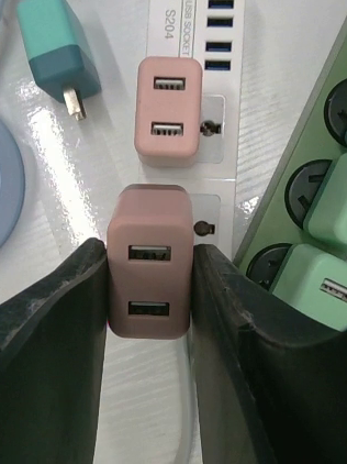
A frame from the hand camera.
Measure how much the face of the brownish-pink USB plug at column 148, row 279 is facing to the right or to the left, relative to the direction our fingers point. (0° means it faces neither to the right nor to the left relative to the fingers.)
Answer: 0 degrees
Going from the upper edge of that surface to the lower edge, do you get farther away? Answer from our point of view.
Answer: yes
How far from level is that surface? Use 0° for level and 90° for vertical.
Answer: 15 degrees
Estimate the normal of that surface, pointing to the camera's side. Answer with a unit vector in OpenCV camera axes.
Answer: (0.04, 0.29, -0.96)
